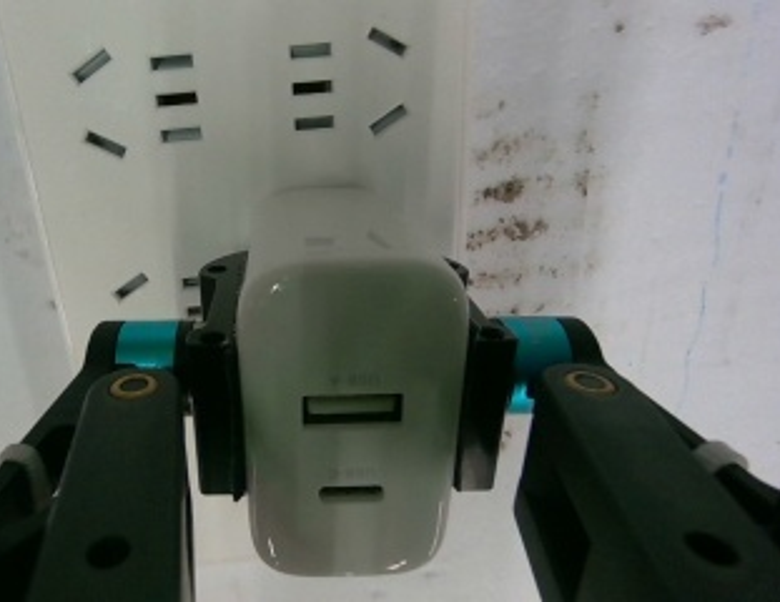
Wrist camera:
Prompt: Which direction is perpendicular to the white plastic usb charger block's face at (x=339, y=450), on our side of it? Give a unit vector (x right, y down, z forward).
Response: x=0.22, y=0.35, z=-0.91

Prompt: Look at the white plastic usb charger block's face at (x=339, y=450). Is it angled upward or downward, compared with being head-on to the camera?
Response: Down

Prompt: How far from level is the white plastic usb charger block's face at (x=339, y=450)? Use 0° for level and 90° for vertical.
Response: 2 degrees

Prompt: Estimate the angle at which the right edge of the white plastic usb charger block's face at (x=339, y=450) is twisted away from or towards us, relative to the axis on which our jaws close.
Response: Away by 1 degree

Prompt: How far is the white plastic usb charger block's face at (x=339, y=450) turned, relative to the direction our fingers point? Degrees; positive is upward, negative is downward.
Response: -3

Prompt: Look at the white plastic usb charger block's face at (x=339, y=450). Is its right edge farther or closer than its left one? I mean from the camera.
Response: Farther

